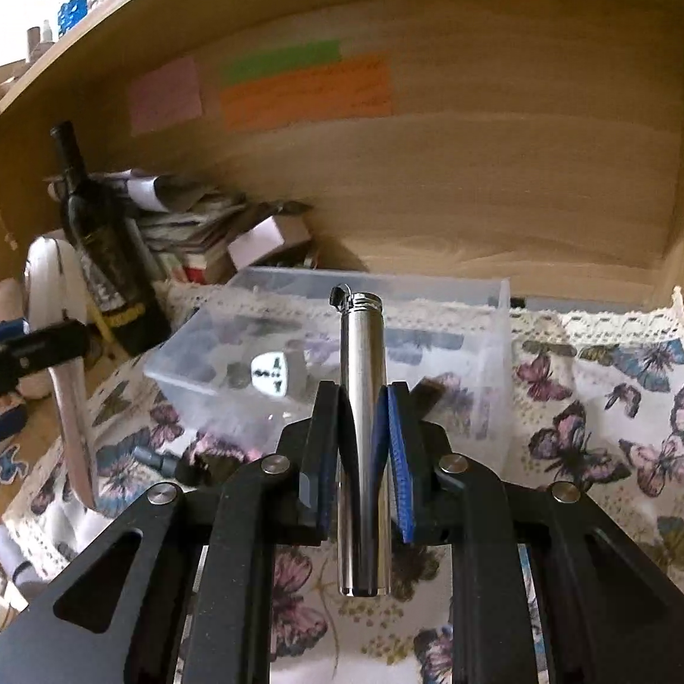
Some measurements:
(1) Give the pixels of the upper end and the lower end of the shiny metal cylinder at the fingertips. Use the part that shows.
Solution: (361,286) and (366,596)
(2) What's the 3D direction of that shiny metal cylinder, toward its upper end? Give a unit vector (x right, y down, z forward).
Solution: x=0.01, y=-0.86, z=0.51
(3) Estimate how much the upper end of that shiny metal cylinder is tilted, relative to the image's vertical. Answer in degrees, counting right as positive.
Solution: -1
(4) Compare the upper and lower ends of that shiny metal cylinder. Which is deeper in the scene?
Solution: upper
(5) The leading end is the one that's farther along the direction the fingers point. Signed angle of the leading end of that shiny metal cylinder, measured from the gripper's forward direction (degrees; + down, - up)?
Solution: -39
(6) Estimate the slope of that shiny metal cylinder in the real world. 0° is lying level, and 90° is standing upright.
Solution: 19°
